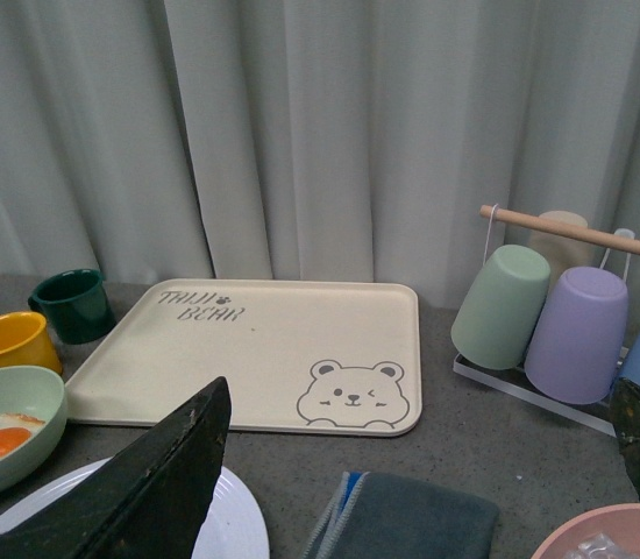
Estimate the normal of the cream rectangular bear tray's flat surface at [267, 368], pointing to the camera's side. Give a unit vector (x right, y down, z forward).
[-0.06, -0.86, -0.51]

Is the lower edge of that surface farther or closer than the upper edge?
closer

